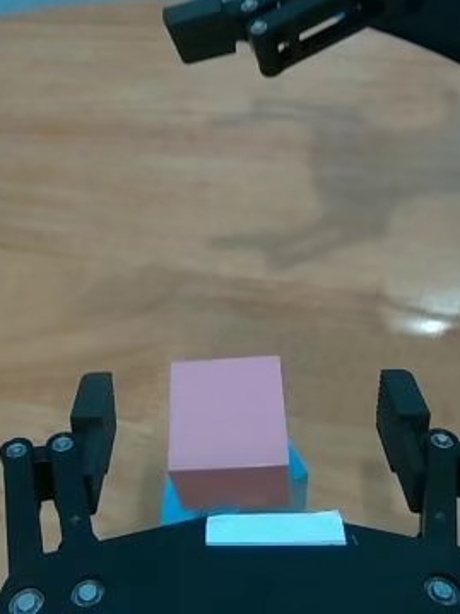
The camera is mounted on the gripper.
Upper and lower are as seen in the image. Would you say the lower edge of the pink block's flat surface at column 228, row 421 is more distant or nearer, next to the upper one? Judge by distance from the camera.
nearer
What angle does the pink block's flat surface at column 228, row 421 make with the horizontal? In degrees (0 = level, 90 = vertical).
6 degrees
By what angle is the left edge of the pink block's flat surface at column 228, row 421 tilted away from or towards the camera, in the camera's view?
away from the camera by 11 degrees
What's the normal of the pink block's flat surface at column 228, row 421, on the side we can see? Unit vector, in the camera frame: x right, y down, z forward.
x=-0.17, y=-0.53, z=-0.83
